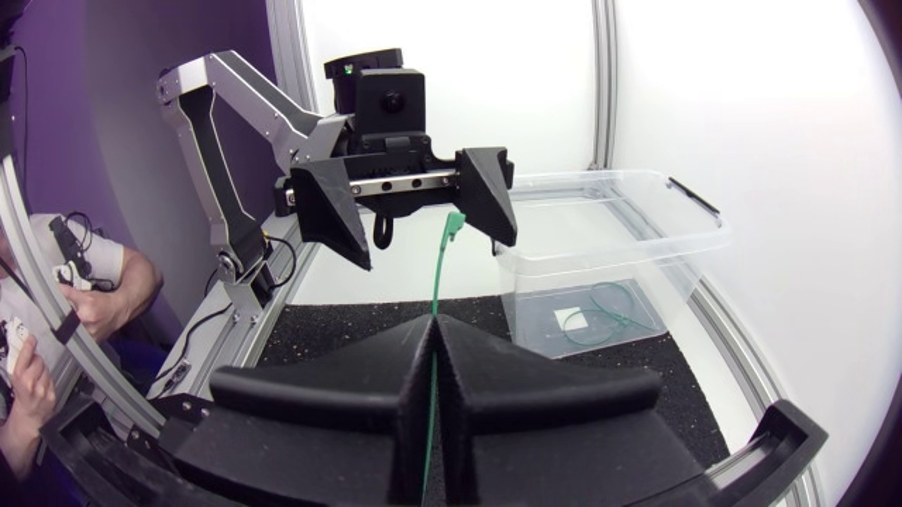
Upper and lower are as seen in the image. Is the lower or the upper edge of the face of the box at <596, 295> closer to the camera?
Upper
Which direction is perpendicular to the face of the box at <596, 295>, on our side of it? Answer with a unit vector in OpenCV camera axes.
(0.03, 0.70, -0.71)
